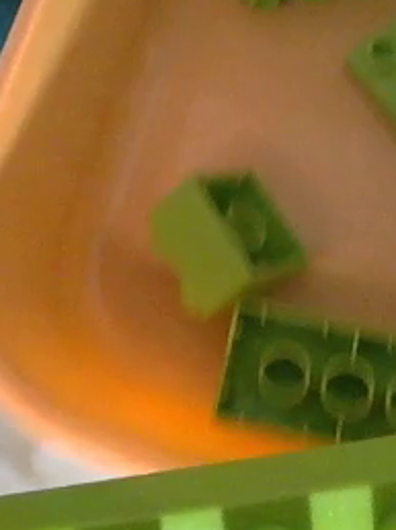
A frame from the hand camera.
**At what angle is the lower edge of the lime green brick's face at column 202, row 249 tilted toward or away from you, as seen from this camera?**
0°

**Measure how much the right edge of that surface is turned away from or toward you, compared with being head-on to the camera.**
25° toward me

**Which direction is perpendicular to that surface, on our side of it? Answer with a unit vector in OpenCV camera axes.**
[-0.43, 0.02, -0.90]

